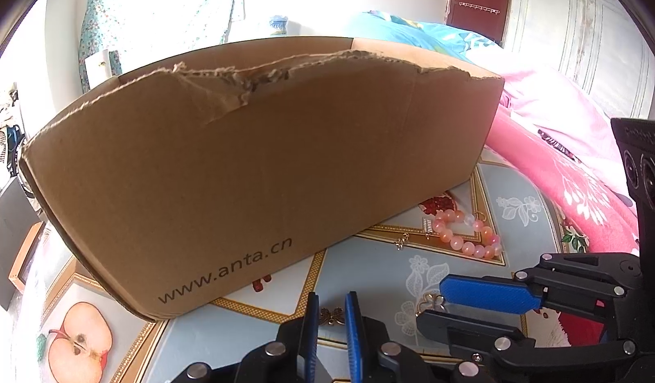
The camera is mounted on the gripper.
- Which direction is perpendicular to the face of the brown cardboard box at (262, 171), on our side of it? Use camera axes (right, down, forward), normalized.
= x=0.55, y=0.56, z=-0.62
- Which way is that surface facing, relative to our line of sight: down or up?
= down
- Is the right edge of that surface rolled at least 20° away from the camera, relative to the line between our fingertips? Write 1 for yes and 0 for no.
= 1
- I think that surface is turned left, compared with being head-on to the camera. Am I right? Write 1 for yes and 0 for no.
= 0
